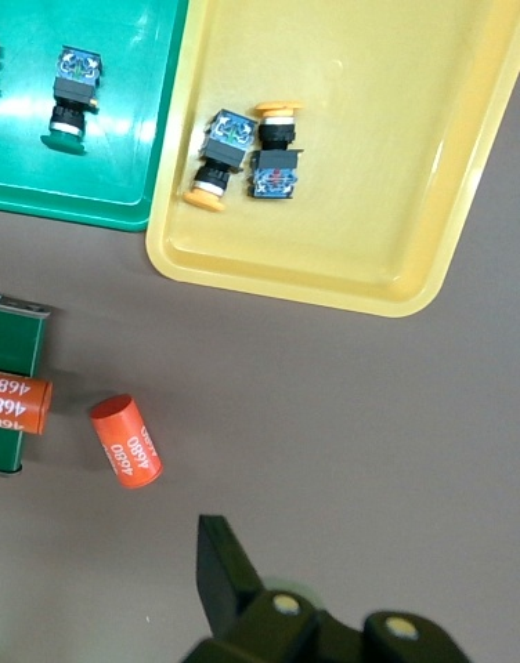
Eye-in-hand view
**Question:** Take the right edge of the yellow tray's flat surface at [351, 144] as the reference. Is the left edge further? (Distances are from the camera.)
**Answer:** no

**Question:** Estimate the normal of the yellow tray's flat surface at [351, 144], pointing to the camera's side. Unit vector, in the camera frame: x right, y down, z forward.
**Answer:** x=0.24, y=0.27, z=-0.93

